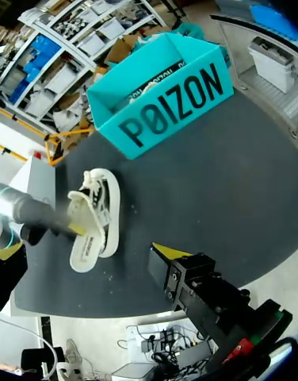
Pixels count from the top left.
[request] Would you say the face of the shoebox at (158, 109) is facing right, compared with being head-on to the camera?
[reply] Yep
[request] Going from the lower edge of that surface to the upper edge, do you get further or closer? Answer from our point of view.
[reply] Closer
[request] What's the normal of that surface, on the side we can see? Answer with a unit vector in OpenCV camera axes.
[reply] x=0.26, y=0.81, z=-0.52
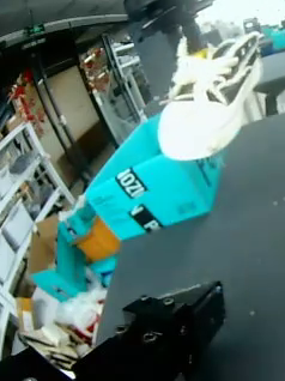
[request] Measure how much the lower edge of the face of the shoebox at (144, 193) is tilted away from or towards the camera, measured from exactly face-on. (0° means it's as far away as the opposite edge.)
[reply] Away by 40 degrees
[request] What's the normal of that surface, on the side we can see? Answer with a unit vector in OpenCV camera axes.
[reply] x=-0.33, y=0.60, z=-0.73
